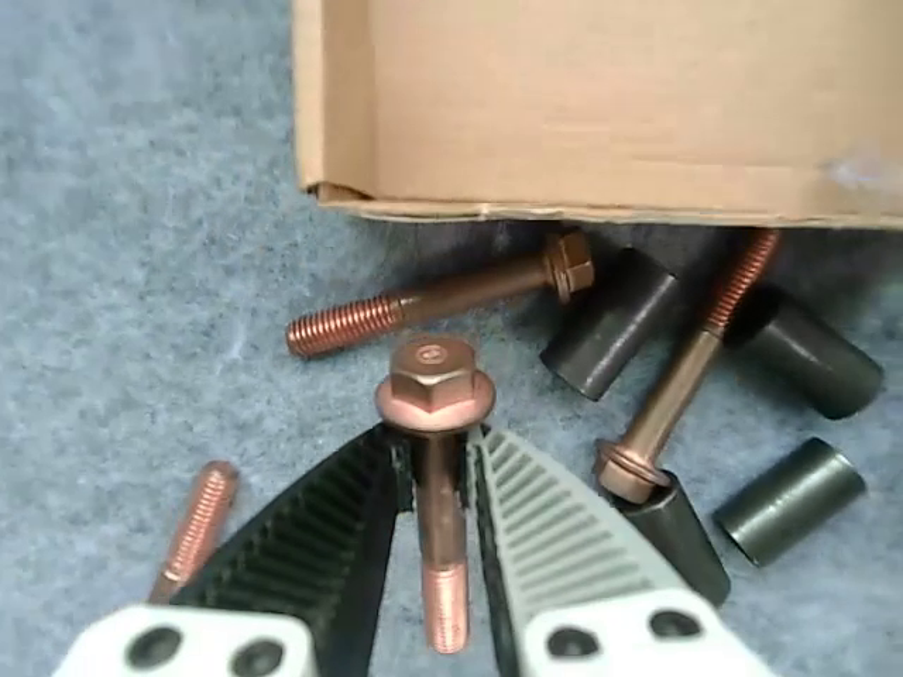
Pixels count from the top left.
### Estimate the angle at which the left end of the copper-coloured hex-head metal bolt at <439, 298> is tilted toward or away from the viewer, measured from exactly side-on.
7° away.

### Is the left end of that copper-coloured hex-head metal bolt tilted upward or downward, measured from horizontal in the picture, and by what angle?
15° down.

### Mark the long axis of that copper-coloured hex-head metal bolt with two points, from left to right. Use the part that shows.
<286, 340> and <591, 257>

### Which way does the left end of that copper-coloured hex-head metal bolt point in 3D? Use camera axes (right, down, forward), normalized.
[-0.96, 0.25, 0.11]

